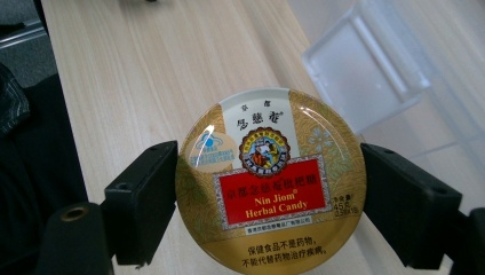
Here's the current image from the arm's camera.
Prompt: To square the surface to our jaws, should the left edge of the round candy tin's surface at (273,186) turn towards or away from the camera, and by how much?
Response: Turn it 2 deg towards the camera.

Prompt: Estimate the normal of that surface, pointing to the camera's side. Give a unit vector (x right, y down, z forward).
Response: (-0.02, -0.03, -1.00)

